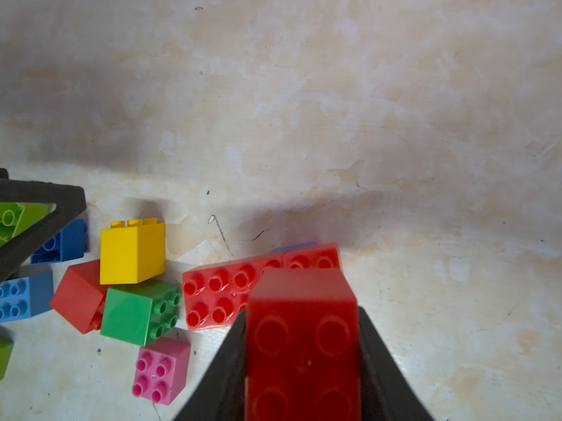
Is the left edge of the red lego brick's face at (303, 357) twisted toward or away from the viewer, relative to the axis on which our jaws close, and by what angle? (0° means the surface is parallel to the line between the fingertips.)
5 degrees away

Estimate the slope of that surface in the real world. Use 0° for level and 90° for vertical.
7 degrees

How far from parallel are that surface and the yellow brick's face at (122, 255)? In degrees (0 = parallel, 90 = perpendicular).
6 degrees

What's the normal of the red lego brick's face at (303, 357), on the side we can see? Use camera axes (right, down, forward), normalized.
(-0.17, -0.06, -0.98)

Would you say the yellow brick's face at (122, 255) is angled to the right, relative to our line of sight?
no

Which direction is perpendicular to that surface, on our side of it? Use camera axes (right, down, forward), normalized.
(-0.24, 0.02, -0.97)

